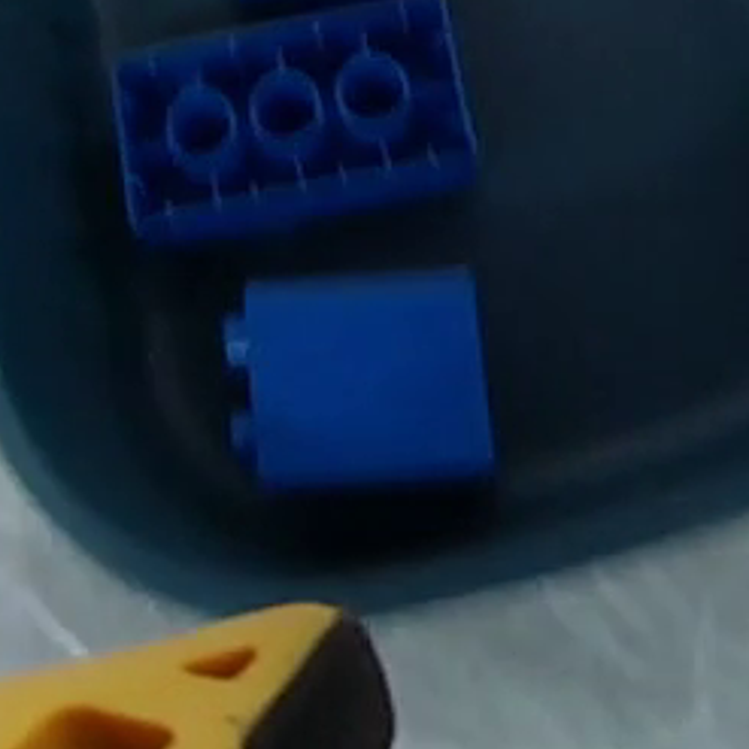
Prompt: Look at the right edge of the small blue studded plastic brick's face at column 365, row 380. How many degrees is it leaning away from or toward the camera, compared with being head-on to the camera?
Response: Toward by 7 degrees

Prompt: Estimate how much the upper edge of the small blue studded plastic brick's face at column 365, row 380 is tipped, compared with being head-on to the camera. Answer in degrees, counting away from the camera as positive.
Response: 6

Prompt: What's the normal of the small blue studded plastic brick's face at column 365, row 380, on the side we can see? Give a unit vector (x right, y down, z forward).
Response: (-0.11, -0.12, -0.99)

